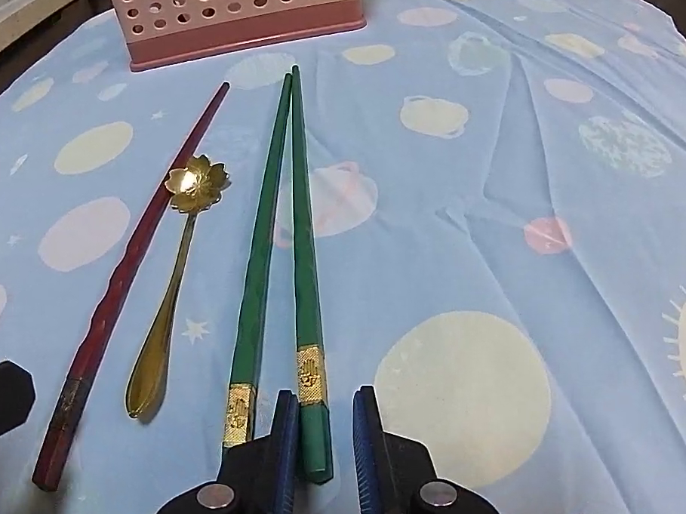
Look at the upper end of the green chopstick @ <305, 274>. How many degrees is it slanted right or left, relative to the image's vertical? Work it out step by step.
Ends: upper <295, 65>; lower <318, 483>
Result: 3° left
